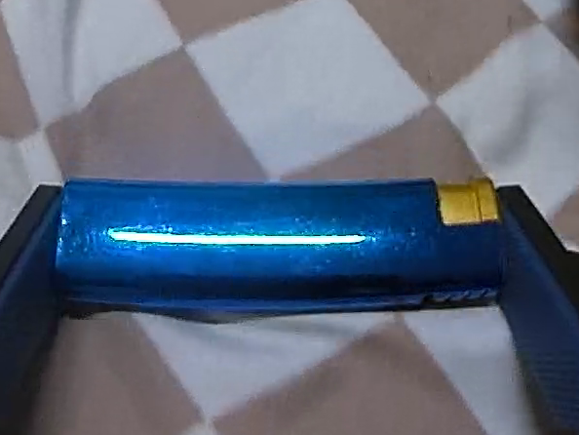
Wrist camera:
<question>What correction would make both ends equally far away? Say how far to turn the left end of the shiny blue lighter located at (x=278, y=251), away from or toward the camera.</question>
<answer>turn it away from the camera by 2°</answer>
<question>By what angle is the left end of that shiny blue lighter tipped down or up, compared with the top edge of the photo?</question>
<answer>down by 1°</answer>
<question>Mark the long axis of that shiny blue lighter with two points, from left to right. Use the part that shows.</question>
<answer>(x=54, y=246) and (x=501, y=235)</answer>
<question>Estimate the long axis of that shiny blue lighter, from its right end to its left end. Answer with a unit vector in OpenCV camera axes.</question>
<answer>(-1.00, 0.03, -0.05)</answer>
